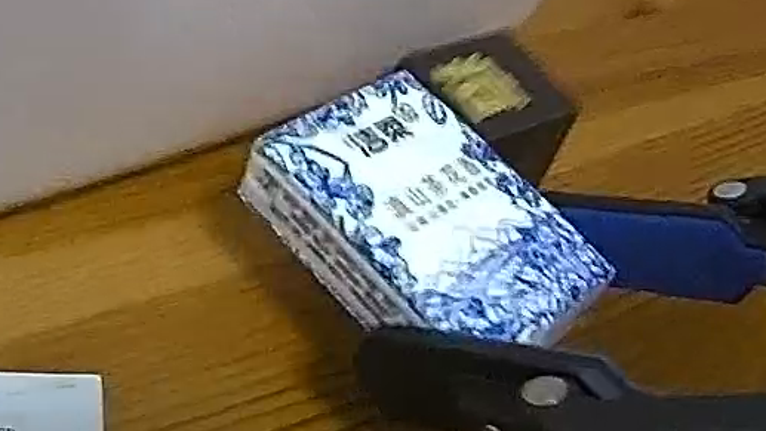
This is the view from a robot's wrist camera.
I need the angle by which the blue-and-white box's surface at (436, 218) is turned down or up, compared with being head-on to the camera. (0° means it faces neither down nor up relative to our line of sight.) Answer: 41° up
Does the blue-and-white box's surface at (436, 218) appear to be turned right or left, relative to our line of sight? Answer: Right
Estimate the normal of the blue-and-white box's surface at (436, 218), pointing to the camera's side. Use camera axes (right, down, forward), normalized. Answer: x=0.27, y=-0.62, z=-0.73
